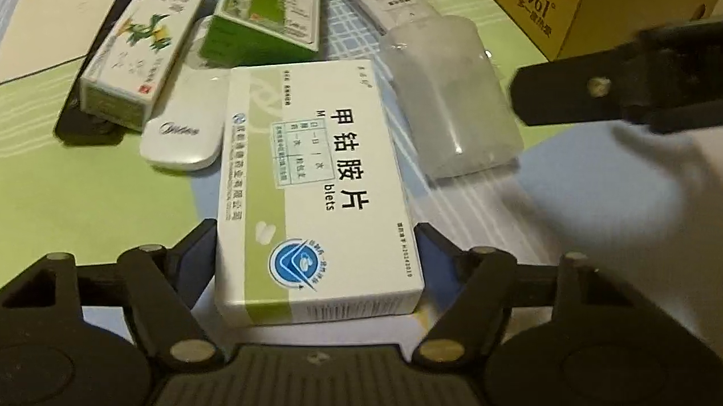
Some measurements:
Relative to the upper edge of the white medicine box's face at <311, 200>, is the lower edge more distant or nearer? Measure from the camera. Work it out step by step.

Normal (right, down, forward): x=0.09, y=-0.49, z=-0.87
Result: nearer

